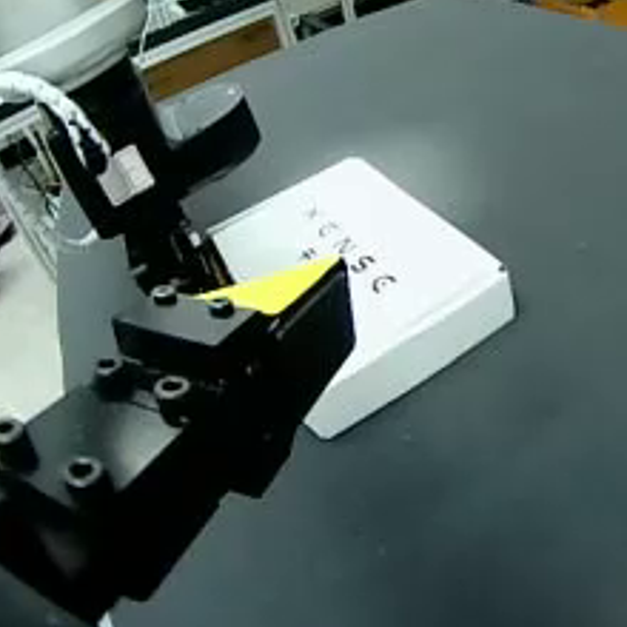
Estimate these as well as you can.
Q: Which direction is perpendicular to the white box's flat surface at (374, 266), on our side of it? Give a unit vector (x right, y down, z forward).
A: (-0.35, -0.69, -0.63)
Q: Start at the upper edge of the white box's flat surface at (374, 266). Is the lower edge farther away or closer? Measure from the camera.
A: closer
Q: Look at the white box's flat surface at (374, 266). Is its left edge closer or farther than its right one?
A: farther
